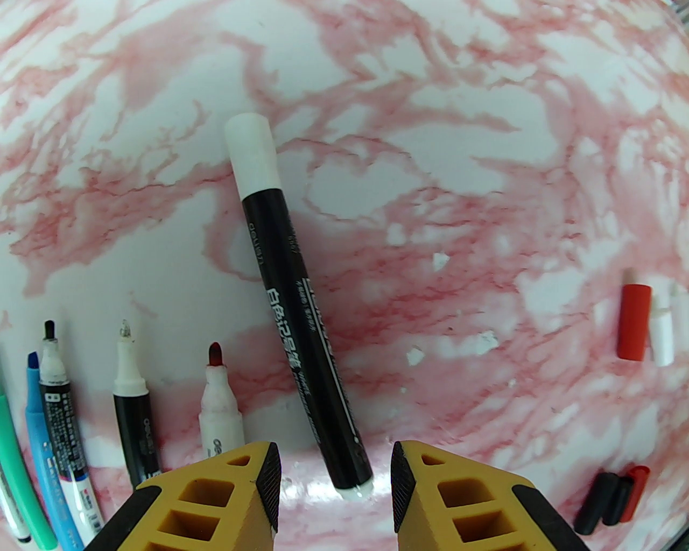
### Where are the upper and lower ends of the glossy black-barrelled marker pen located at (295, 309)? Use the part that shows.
(240, 114) and (359, 498)

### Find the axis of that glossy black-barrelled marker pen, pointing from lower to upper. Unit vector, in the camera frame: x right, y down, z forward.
[-0.30, -0.95, 0.05]

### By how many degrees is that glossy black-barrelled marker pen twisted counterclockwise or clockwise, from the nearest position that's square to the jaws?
20 degrees counterclockwise.

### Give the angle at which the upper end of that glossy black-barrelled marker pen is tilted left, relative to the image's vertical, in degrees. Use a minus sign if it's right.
17

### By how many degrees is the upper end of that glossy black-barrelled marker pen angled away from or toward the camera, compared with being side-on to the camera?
0 degrees.

